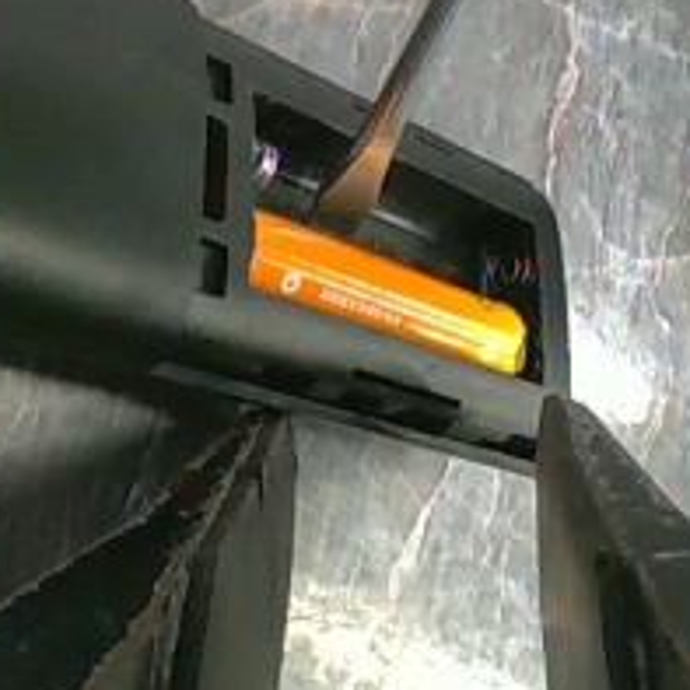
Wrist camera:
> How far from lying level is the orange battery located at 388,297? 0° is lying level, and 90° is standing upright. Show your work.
Ends: left 246,243; right 529,350
Axis, right to left (right, down, forward): (-0.72, -0.24, -0.65)
Up: (0.69, -0.01, -0.73)
Result: 1°.
